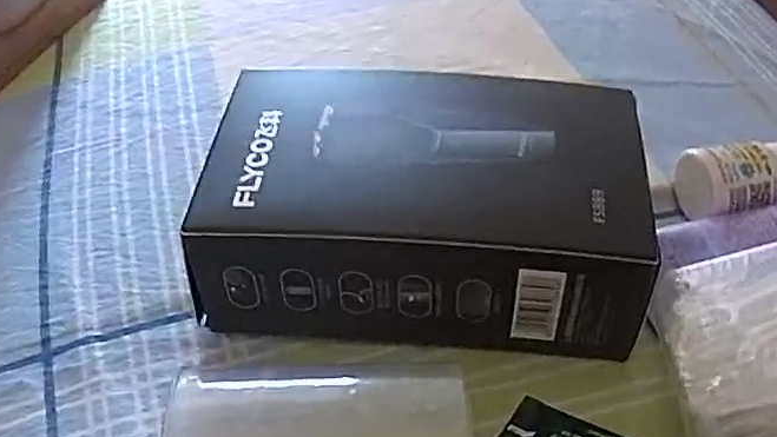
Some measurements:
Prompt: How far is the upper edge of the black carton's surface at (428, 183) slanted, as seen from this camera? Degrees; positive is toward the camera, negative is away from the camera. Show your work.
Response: Normal (right, down, forward): (-0.03, -0.72, -0.69)
Result: -48

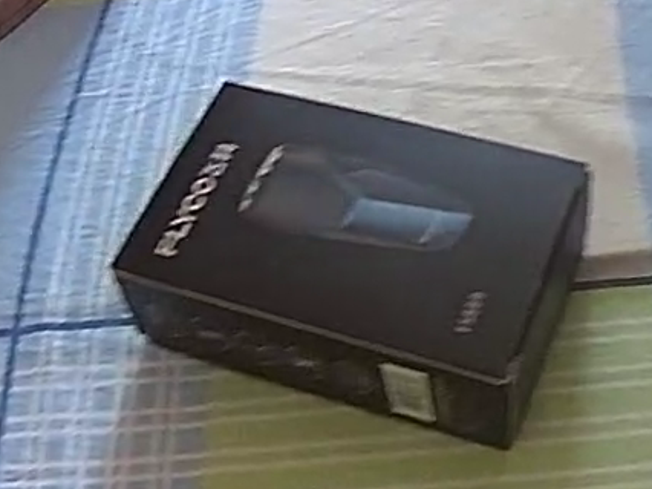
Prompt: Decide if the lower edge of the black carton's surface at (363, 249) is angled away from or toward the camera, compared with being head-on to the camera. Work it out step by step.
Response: Normal (right, down, forward): (-0.17, -0.58, -0.80)
Result: toward

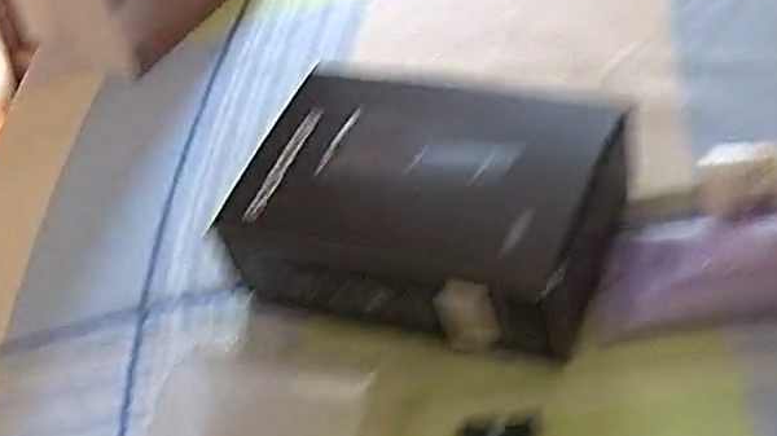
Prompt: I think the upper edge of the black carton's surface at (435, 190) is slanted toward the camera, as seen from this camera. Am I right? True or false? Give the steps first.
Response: Normal (right, down, forward): (-0.28, -0.63, -0.72)
Result: false

